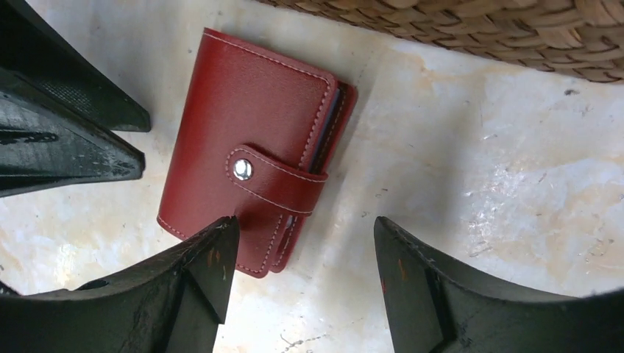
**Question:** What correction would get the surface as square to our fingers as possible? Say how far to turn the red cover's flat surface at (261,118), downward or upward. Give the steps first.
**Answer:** Normal (right, down, forward): x=-0.28, y=0.19, z=-0.94
Fingers: x=0.00, y=-0.76, z=0.65
Result: Turn it down by 38°.

